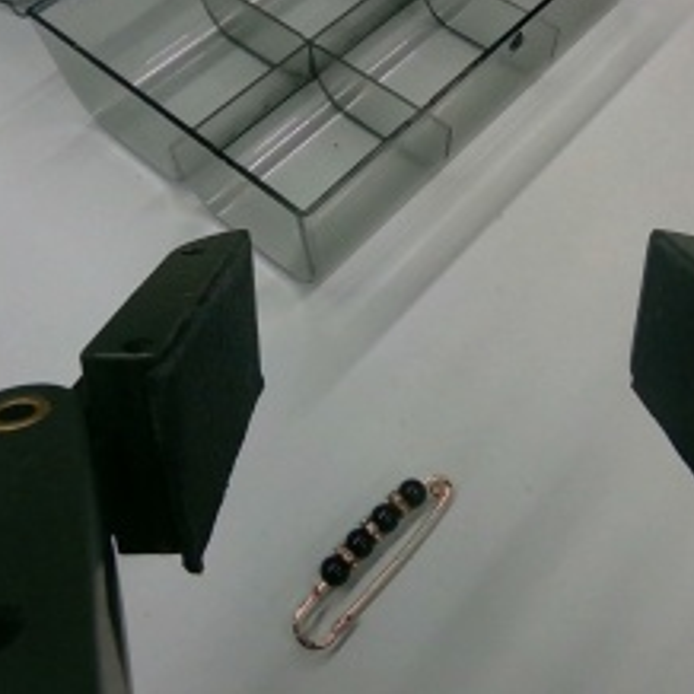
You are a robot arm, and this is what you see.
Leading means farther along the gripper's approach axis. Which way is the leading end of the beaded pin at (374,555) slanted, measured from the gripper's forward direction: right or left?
right

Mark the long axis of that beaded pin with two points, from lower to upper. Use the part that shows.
(301,641) and (442,474)

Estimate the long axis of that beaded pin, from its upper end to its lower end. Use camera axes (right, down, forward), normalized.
x=-0.68, y=0.69, z=-0.24

